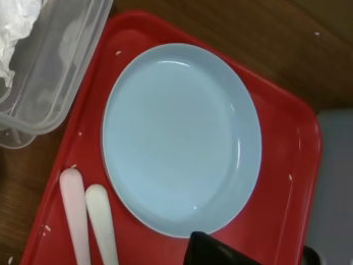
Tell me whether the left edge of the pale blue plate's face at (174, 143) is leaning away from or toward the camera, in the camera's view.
toward
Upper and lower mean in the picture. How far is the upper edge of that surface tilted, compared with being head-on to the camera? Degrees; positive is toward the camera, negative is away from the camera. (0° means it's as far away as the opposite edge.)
-4
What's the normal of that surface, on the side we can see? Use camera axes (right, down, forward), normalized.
[0.64, -0.08, -0.77]
